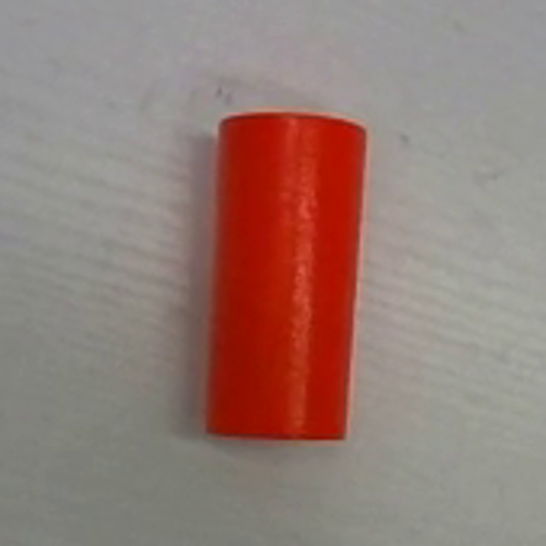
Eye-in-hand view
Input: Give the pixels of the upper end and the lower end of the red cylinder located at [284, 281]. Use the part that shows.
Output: [295, 113] and [274, 438]
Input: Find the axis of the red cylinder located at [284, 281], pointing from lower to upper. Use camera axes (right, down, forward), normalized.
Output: x=0.07, y=-1.00, z=0.05
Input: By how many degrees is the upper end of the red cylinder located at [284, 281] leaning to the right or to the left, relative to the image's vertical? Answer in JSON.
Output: {"direction": "right", "degrees": 4}
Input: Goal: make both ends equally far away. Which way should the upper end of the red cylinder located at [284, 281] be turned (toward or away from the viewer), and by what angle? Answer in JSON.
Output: {"turn": "toward", "degrees": 3}
